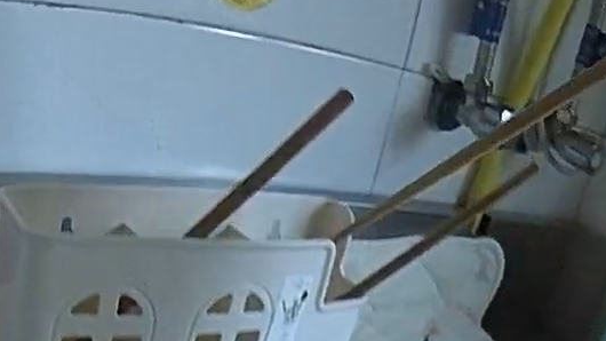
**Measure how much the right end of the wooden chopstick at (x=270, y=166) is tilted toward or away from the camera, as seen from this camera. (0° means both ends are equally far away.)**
Toward by 8 degrees.

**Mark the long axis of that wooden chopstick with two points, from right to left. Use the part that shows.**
(x=350, y=92) and (x=190, y=241)

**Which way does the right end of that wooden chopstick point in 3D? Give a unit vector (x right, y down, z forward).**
[0.73, -0.67, -0.11]

